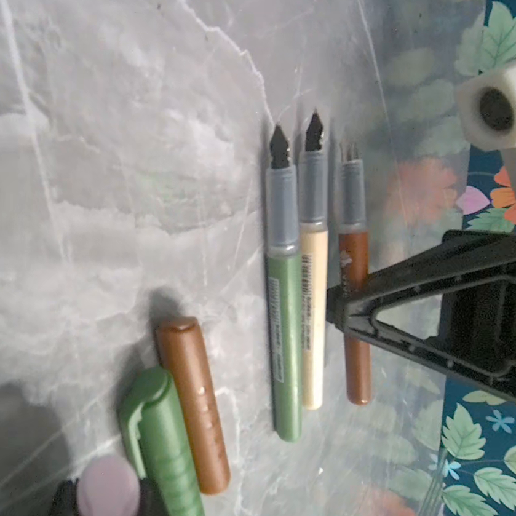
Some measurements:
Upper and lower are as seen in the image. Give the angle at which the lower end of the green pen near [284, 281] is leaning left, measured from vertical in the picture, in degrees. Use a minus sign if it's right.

-1

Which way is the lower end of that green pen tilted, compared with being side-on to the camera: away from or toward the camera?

Away.

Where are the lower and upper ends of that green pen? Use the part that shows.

[287, 441] and [280, 125]

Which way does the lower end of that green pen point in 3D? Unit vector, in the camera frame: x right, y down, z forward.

x=0.04, y=0.96, z=0.28

